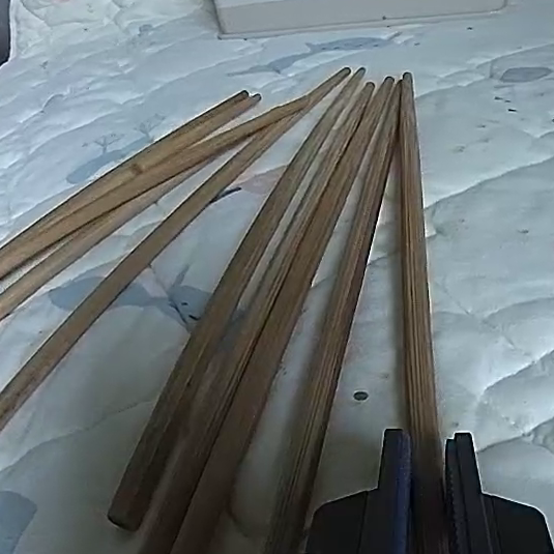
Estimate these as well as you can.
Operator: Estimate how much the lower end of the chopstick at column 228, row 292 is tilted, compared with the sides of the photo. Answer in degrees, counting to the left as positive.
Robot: 28
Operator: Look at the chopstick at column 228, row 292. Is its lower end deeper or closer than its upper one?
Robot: Closer.
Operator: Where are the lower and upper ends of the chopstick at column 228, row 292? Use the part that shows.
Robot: column 115, row 524 and column 359, row 69
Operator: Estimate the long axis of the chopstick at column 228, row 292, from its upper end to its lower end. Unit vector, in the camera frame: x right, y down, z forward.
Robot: [-0.33, 0.67, -0.67]
